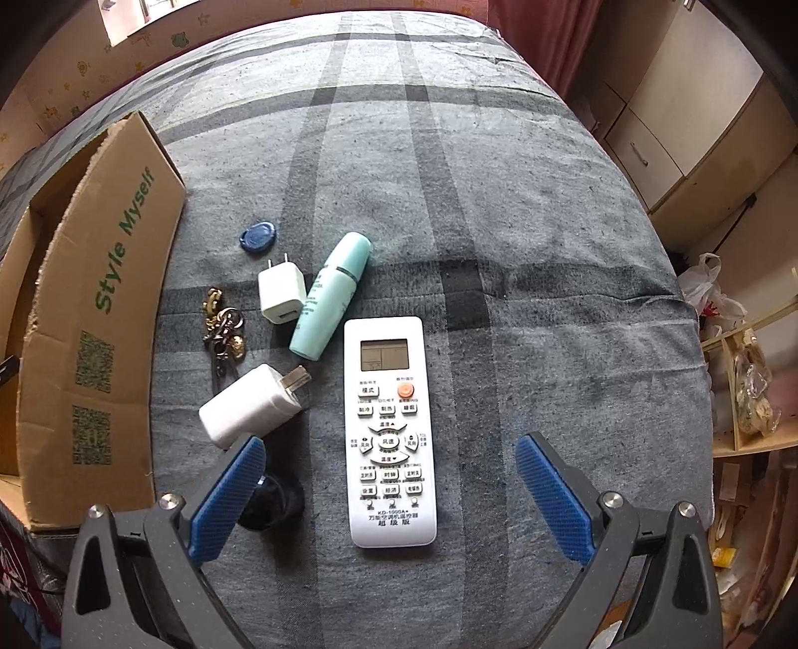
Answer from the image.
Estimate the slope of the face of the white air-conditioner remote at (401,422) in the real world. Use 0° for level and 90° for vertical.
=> 3°
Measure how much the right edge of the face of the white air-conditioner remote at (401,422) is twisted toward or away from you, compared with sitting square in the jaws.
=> 0°
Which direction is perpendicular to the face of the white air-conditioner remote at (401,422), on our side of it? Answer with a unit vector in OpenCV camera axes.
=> x=0.02, y=-0.42, z=-0.91
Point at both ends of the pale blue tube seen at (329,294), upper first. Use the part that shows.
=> (358,233) and (303,357)
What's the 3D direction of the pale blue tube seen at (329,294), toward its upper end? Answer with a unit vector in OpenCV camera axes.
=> x=0.31, y=-0.89, z=0.33
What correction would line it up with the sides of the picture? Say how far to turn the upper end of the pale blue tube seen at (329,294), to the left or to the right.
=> turn it 24° left
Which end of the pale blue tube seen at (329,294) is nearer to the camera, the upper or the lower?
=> lower
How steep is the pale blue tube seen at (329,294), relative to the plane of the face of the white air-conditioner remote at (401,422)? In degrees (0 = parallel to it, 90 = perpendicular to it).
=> 5°
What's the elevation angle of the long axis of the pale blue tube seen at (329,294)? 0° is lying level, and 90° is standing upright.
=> 2°
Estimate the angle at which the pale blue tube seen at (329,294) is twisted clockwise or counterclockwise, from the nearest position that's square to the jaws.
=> 21° CW
